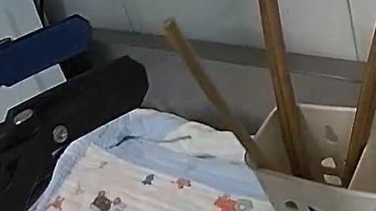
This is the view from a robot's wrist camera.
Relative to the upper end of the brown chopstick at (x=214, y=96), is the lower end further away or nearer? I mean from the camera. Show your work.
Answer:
Ends: lower (x=267, y=169); upper (x=165, y=20)
Axis, upper to lower (right, down, forward): x=0.51, y=0.64, z=0.57
Result: further away
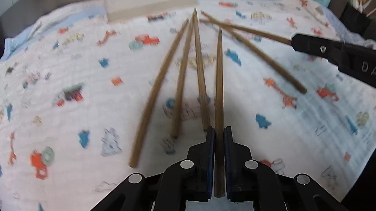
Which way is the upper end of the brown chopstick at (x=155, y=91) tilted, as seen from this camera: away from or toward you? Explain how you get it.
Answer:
Ends: upper (x=187, y=18); lower (x=132, y=167)
Axis, lower to upper (right, down, forward): x=0.18, y=-0.83, z=0.53
Result: away
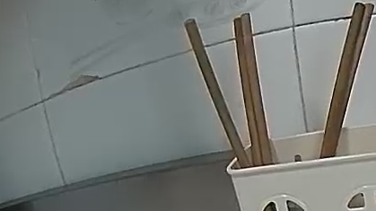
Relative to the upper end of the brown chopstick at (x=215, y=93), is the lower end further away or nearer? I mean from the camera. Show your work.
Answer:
Ends: lower (x=246, y=167); upper (x=188, y=19)
Axis, upper to lower (right, down, forward): x=0.38, y=0.74, z=0.55
Result: further away
